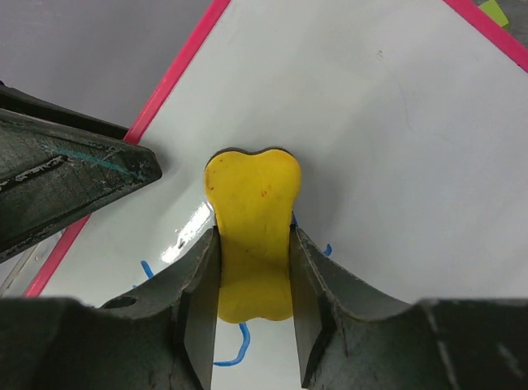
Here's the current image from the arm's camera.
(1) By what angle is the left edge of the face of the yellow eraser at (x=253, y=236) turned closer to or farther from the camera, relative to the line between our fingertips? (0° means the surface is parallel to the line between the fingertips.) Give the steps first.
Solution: Normal (right, down, forward): (0.06, 0.14, -0.99)
Line between the fingertips: (1.00, 0.00, 0.01)
Result: closer by 3 degrees
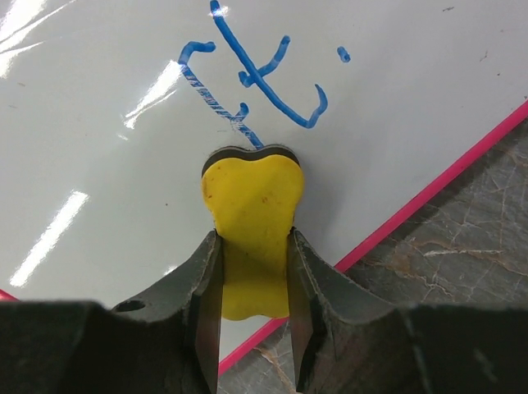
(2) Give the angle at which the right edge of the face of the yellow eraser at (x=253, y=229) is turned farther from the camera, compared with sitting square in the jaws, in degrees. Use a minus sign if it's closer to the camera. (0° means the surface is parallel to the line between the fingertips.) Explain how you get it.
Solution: Normal (right, down, forward): (0.08, 0.26, -0.96)
Line between the fingertips: (1.00, 0.00, 0.01)
Result: 4
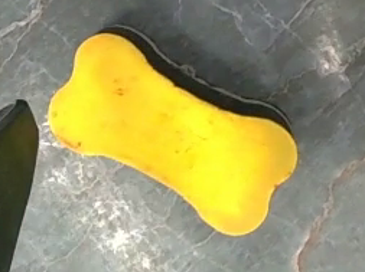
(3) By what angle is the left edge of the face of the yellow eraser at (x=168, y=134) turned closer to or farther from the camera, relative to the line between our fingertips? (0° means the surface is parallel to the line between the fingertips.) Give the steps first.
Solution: Normal (right, down, forward): (-0.12, 0.21, -0.97)
Line between the fingertips: (1.00, 0.00, -0.06)
Result: farther by 3 degrees
